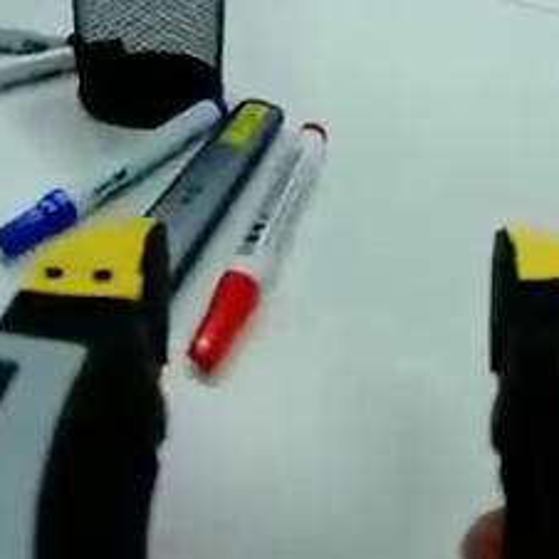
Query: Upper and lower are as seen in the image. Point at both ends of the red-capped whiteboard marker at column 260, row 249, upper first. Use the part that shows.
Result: column 319, row 125 and column 199, row 370
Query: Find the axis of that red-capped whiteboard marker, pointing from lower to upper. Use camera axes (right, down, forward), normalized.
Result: (0.29, -0.72, 0.62)
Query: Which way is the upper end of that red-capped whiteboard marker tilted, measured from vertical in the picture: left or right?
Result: right
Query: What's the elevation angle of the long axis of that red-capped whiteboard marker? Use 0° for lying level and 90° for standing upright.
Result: 0°
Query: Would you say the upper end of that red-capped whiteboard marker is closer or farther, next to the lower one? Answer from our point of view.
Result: farther
